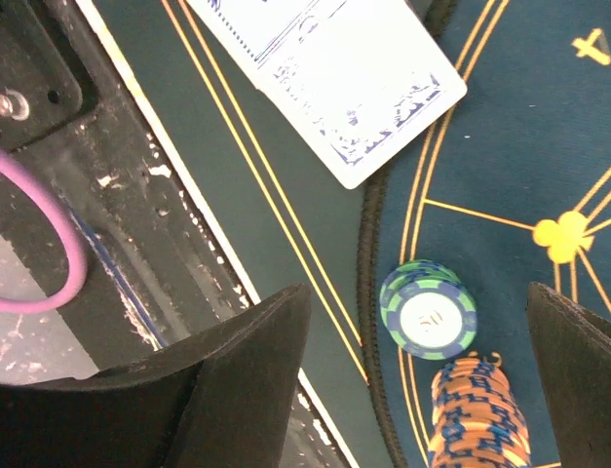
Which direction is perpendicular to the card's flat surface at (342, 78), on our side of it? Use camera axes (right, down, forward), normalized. [-0.39, 0.31, -0.86]
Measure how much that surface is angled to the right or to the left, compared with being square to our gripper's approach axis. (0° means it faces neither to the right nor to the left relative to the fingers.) 10 degrees left
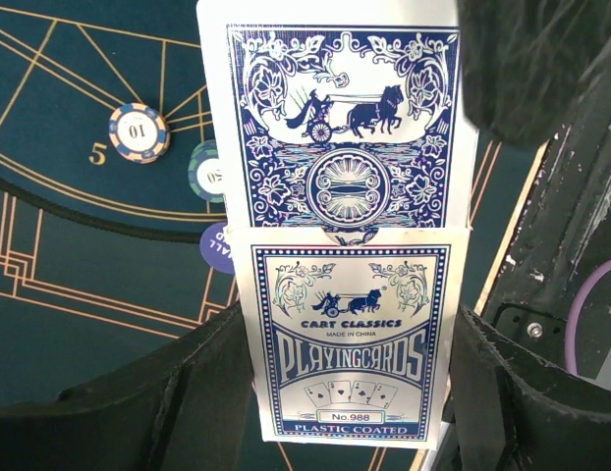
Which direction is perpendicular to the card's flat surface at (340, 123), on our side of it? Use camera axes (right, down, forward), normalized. [-0.10, 0.41, -0.91]
